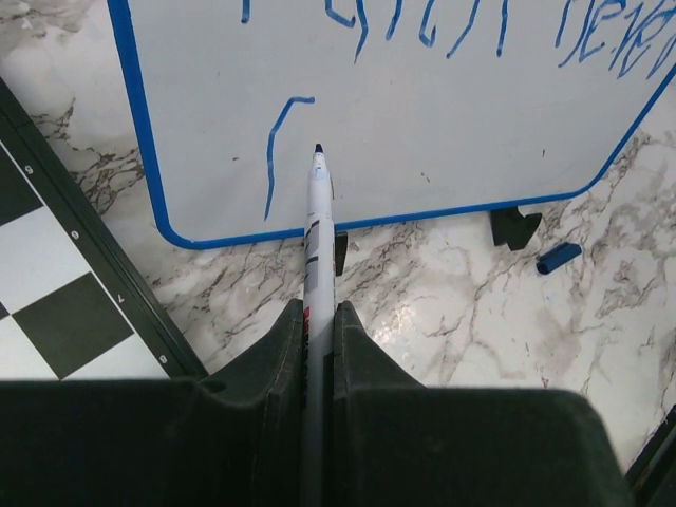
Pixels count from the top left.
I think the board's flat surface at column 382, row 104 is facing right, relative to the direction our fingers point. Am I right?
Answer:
yes
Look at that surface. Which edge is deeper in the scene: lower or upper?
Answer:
the lower edge
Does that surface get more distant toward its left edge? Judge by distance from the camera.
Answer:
no
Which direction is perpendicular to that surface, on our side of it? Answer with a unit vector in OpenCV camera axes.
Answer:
[0.34, 0.69, -0.64]
